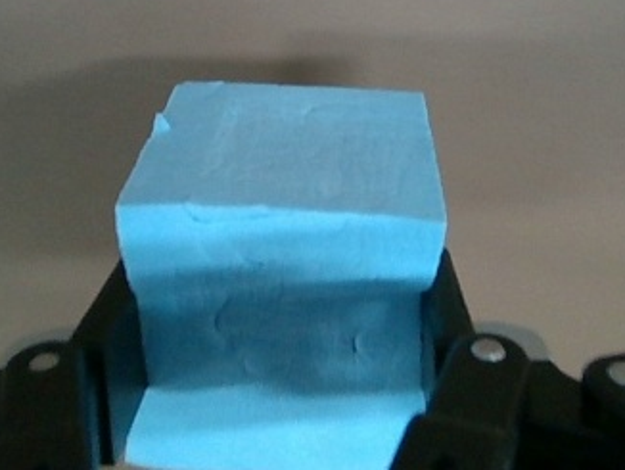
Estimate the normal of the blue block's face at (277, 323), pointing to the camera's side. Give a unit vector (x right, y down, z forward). x=-0.02, y=0.54, z=-0.84
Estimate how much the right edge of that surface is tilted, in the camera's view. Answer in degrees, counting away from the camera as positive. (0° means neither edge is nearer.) -4
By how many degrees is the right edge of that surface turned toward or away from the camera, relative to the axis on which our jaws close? 0°
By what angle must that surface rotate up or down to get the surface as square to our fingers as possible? turn it up by 10°
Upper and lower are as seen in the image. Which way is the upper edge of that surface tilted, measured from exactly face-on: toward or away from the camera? toward
